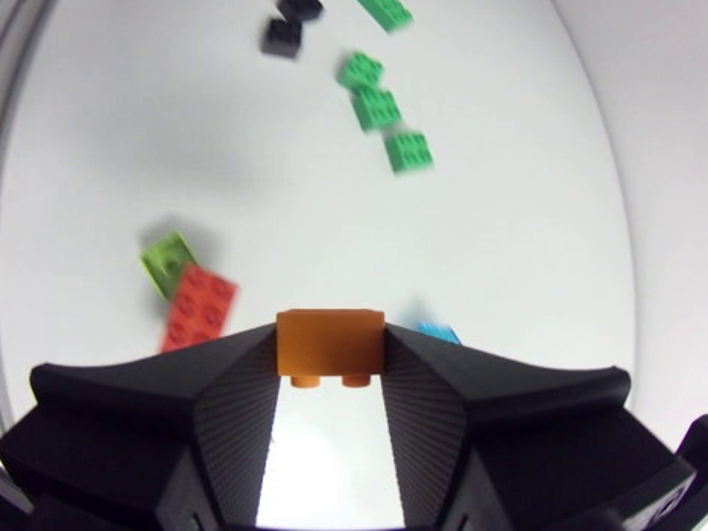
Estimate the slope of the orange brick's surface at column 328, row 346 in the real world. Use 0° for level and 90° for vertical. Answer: 20 deg.
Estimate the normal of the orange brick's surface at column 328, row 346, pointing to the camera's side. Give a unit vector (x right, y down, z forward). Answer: (0.09, -0.04, -1.00)
